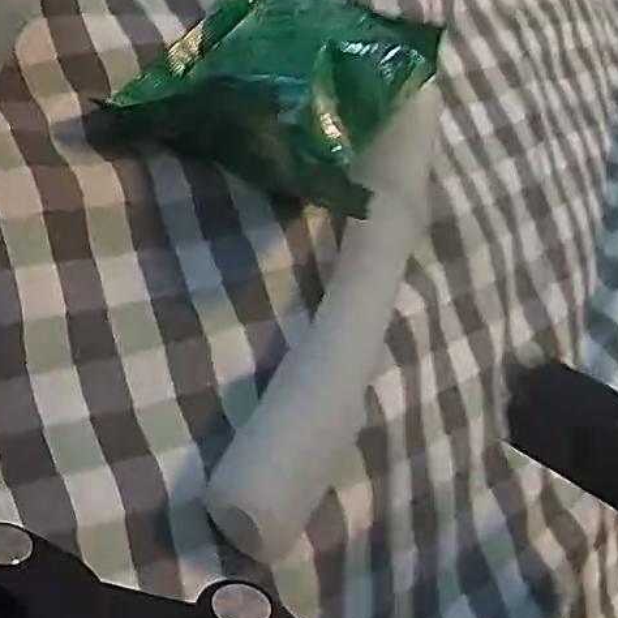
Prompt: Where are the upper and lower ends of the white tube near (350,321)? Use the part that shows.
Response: (423,79) and (241,550)

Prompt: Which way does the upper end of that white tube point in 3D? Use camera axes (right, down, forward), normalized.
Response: [0.33, -0.72, 0.61]

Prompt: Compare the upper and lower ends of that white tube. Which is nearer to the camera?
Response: the lower end

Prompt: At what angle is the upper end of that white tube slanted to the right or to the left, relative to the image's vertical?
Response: to the right by 21°

